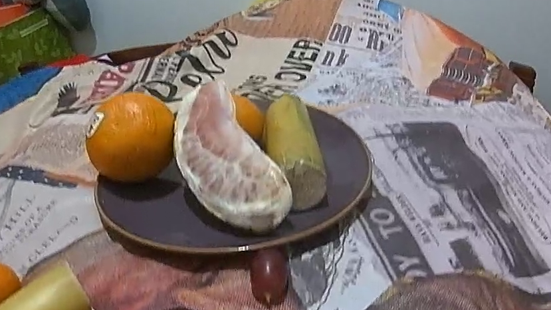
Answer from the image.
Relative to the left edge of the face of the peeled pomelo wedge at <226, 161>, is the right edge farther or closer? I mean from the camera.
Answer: closer
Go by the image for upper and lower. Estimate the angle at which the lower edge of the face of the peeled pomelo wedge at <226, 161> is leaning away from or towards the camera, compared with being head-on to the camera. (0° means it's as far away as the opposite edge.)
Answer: towards by 24 deg
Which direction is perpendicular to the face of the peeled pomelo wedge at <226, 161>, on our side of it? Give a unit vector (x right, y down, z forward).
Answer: [-0.26, -0.40, -0.88]
